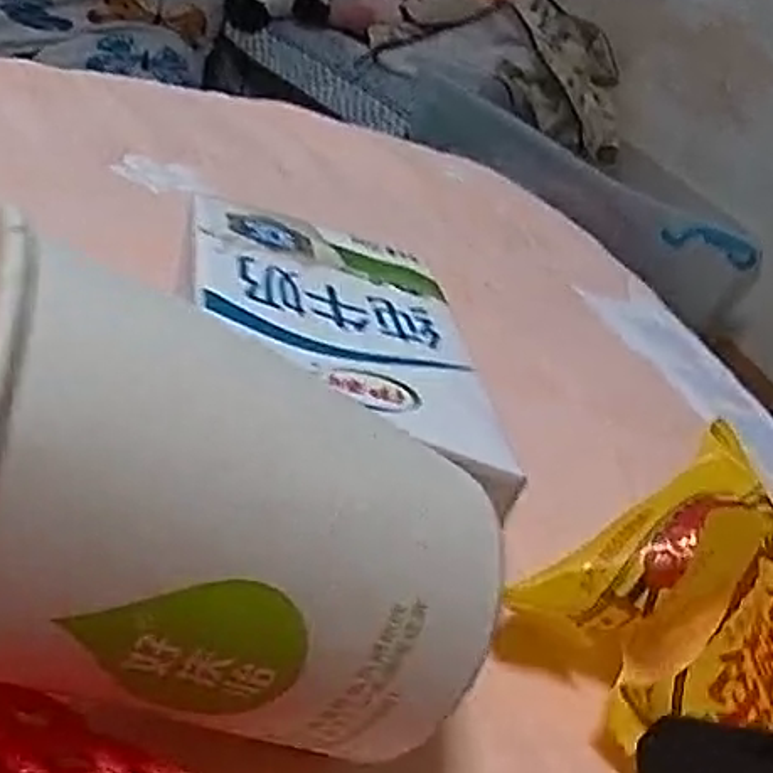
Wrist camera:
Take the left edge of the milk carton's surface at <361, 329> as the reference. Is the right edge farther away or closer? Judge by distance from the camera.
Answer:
Farther away.
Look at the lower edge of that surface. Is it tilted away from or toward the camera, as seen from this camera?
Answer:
Toward.
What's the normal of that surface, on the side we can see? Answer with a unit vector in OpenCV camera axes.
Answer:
x=0.35, y=-0.84, z=-0.41
